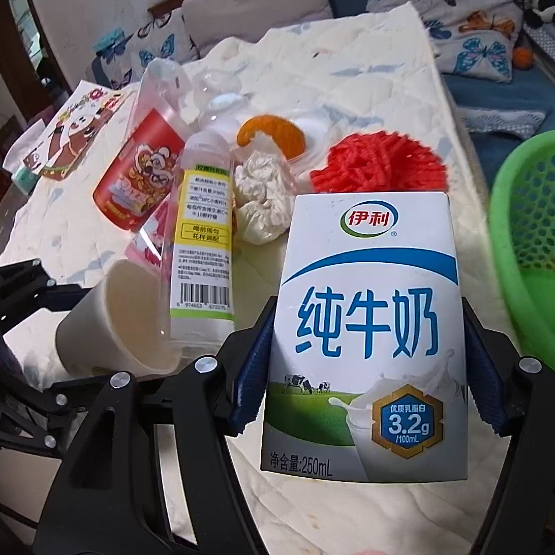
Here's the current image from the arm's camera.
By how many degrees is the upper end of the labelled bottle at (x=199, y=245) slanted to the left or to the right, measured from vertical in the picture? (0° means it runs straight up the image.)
Right by 2 degrees.
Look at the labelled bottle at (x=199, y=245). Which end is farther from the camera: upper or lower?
Upper.
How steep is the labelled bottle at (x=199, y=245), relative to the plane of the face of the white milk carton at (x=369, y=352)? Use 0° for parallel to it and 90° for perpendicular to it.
4 degrees.
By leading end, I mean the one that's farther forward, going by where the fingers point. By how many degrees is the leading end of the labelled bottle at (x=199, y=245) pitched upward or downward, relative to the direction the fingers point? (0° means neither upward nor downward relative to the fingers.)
Up by 46 degrees.
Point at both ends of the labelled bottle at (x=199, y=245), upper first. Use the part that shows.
(x=211, y=129) and (x=202, y=361)
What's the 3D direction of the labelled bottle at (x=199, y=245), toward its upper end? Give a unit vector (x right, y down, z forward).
[-0.09, -0.93, 0.37]
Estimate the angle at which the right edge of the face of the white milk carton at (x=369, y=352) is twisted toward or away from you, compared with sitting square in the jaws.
Toward by 5 degrees.
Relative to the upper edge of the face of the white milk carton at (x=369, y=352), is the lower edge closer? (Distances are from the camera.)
Yes.
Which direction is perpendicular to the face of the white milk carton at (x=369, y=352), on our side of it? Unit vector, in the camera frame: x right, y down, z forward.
[-0.33, -0.39, -0.86]
